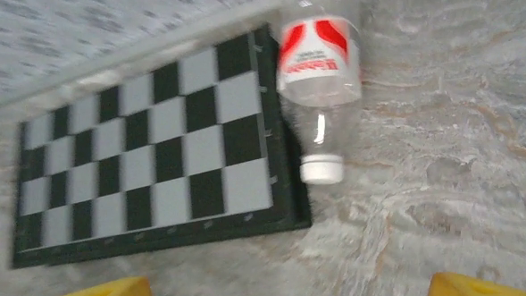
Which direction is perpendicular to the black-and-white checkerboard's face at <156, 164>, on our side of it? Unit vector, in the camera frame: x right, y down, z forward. [-0.46, -0.20, -0.86]
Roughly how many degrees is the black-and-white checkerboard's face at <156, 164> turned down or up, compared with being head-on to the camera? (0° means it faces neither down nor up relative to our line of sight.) 13 degrees up
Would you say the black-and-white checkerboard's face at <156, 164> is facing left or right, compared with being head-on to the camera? left
